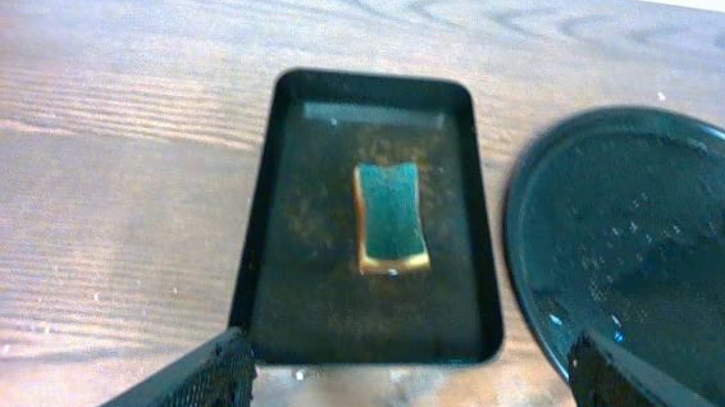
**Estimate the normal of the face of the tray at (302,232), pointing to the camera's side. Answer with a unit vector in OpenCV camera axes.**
x=0.04, y=-0.50, z=-0.87

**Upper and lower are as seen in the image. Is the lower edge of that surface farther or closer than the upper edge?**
Closer

